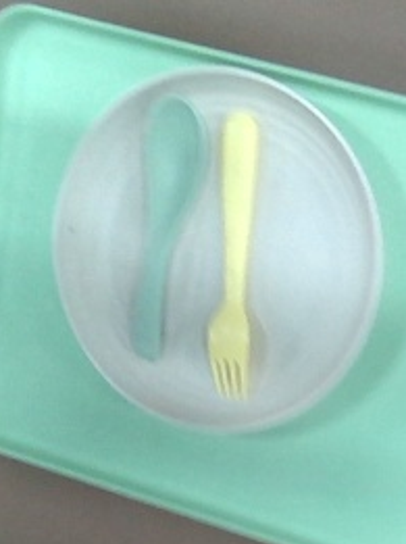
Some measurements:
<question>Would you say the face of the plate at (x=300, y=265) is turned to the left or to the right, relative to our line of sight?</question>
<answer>Left</answer>
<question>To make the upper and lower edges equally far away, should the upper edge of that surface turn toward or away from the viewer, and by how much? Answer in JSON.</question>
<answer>{"turn": "toward", "degrees": 1}</answer>
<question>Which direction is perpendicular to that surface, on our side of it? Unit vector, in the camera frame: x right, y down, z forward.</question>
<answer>(-0.39, -0.01, -0.92)</answer>
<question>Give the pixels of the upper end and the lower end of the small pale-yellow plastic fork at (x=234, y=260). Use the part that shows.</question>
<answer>(x=243, y=111) and (x=227, y=398)</answer>
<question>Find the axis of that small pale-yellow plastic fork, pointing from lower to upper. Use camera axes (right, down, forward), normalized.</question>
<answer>(0.08, -1.00, -0.01)</answer>
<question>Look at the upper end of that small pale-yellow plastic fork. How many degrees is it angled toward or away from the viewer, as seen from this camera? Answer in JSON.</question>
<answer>{"direction": "none", "degrees": 0}</answer>
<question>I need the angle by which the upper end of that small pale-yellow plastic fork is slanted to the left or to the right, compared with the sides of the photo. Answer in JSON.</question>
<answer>{"direction": "right", "degrees": 3}</answer>
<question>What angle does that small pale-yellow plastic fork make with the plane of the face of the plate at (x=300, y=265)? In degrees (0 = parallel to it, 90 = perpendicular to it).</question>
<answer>1°</answer>
